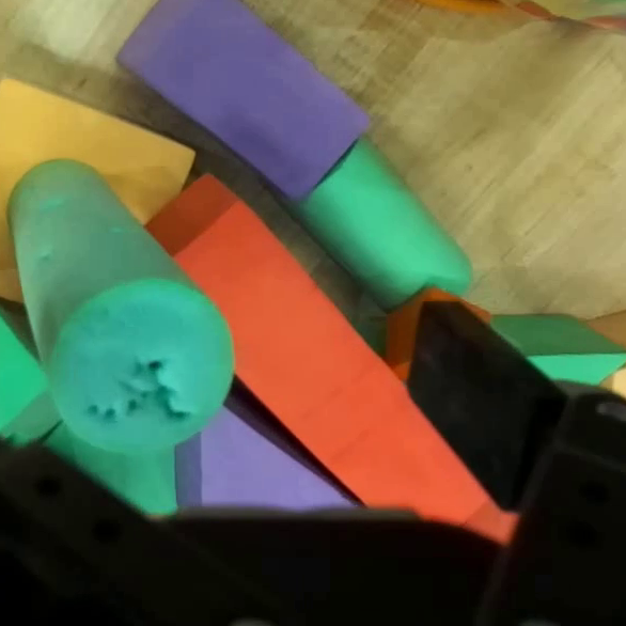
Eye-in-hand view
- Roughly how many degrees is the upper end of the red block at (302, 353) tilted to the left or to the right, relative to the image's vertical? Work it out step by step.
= Ends: upper (179, 195); lower (445, 536)
Result: 38° left
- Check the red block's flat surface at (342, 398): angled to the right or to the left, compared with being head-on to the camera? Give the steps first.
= Normal (right, down, forward): x=0.38, y=0.39, z=-0.84
Result: right
